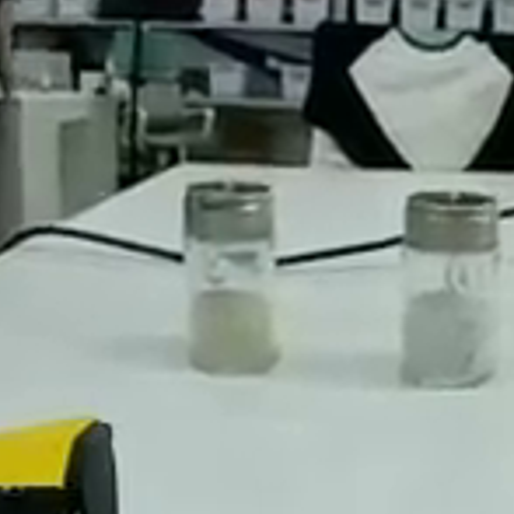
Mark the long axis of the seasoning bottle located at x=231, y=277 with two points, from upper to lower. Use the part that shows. x=233, y=182 and x=232, y=373
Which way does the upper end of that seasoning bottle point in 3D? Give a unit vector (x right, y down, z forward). [0.03, -0.97, -0.23]
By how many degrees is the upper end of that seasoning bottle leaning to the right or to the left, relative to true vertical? Right by 3°.
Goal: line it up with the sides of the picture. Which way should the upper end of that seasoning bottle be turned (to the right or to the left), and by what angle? 0°.
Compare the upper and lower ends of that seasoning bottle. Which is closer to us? Upper.
